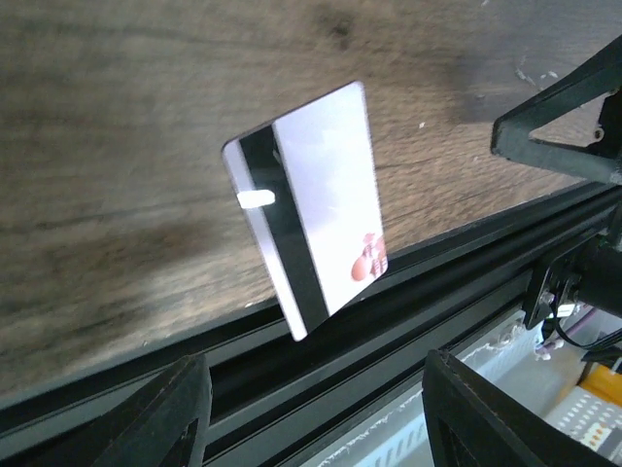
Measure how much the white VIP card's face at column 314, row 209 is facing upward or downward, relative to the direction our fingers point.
down by 2°
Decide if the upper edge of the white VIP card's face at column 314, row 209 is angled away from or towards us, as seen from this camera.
towards
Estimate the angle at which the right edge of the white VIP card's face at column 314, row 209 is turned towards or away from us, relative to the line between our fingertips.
away by 38°
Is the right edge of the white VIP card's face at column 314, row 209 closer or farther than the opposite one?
farther
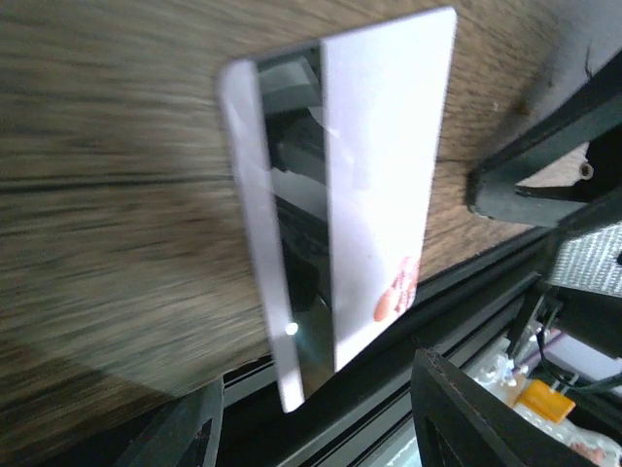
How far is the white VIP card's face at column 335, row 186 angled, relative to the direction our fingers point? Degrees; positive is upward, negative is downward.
-11
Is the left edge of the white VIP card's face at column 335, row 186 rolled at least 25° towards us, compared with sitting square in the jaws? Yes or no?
yes
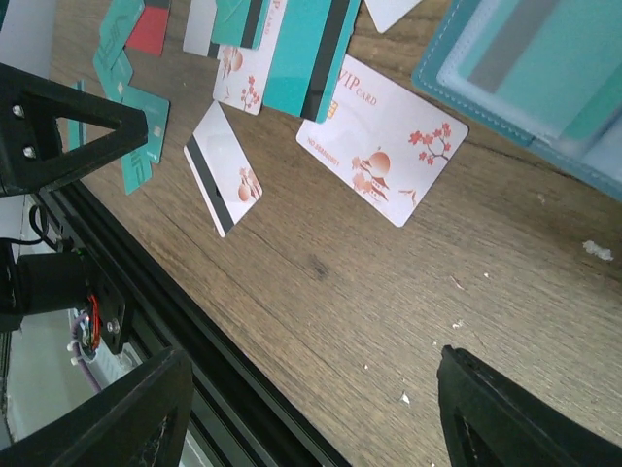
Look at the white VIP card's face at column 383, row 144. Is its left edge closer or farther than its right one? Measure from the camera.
farther
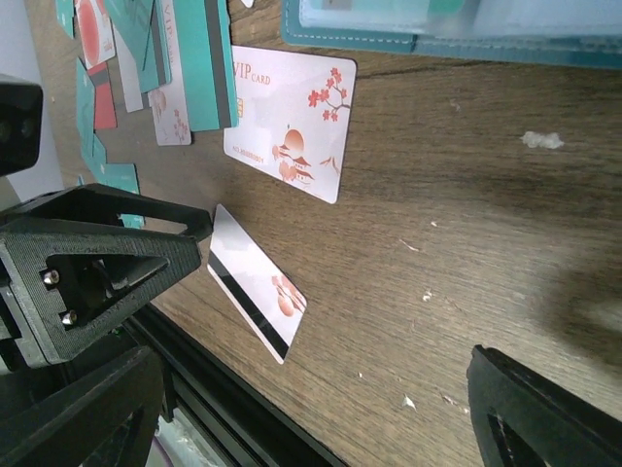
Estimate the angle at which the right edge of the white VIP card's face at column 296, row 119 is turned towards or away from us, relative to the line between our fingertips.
towards by 46°
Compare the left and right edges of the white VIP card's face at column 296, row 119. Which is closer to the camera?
right
